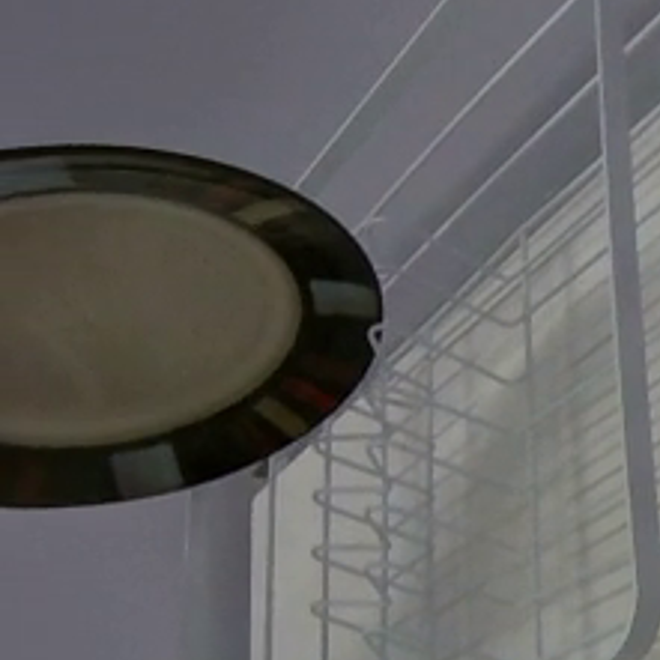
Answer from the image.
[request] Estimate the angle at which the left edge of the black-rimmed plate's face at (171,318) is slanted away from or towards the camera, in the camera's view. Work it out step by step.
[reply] Normal (right, down, forward): (0.18, 0.69, -0.70)
Result: towards the camera by 9°
